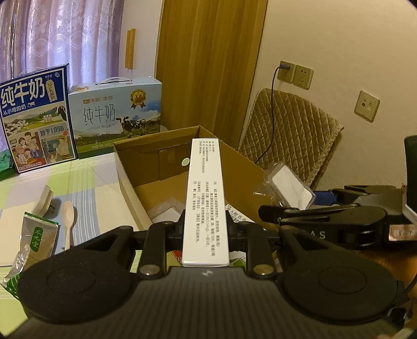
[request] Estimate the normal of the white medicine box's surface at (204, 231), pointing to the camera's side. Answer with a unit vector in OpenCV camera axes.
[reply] (0.00, -0.79, -0.61)
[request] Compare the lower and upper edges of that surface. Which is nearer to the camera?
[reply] lower
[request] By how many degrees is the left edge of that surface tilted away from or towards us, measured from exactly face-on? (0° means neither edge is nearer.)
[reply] away by 1°
